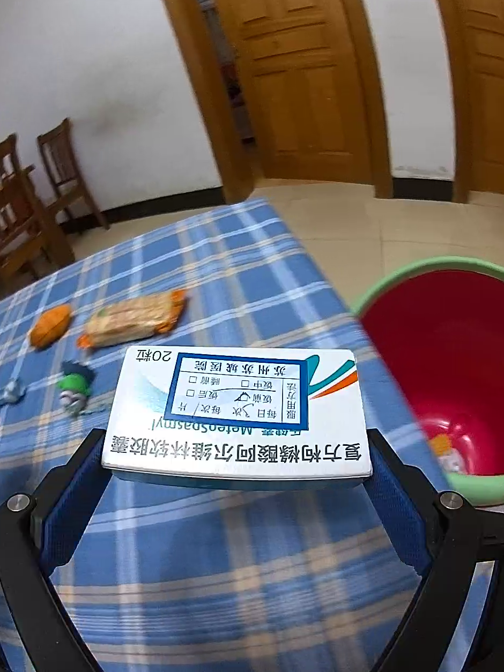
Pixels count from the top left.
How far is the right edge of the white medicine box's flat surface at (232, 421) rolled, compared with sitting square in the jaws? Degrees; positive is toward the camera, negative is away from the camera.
0
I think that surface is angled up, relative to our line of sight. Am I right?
yes
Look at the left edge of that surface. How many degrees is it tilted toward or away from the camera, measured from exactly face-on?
0 degrees
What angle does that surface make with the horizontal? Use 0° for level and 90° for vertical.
18 degrees
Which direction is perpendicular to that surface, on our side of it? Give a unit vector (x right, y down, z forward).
x=0.04, y=-0.61, z=-0.79
